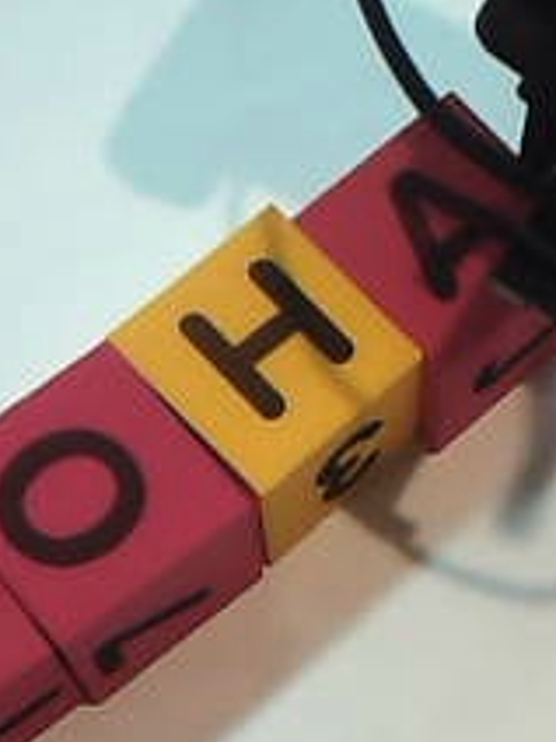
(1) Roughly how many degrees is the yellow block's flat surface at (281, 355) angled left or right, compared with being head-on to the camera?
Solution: left by 2°
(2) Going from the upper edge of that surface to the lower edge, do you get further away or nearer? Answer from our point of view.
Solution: nearer
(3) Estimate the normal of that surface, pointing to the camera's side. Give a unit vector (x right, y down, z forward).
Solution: x=-0.03, y=-0.42, z=-0.91
